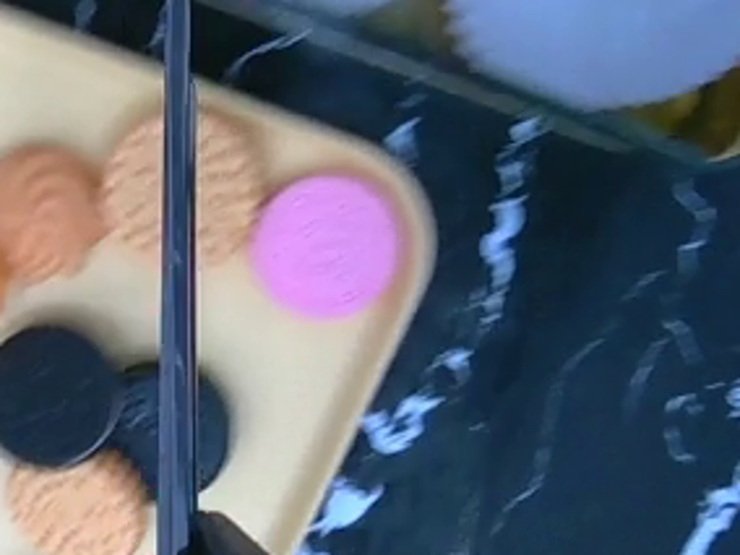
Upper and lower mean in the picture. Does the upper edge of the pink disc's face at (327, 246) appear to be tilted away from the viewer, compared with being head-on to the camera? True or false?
false

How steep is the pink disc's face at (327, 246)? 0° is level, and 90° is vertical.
3°

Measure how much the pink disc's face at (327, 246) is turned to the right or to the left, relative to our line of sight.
4° right

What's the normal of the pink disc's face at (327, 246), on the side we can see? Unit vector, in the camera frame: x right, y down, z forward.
[0.11, 0.19, -0.97]

